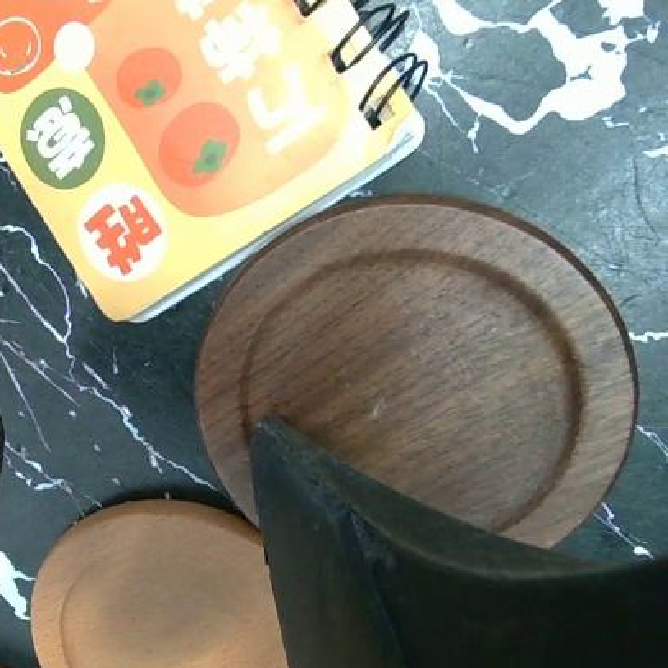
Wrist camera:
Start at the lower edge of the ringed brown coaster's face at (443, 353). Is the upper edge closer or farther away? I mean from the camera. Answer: Closer.
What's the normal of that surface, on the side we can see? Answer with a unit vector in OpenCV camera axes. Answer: x=-0.05, y=0.25, z=-0.97
